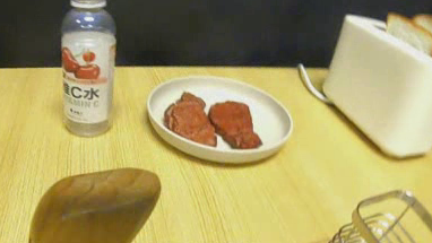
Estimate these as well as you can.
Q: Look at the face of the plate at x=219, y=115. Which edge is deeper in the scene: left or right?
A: Right.
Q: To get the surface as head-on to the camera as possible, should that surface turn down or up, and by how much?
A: Turn it down by 58 degrees.
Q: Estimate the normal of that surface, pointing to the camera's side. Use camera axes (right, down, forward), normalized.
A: (0.19, -0.82, -0.54)
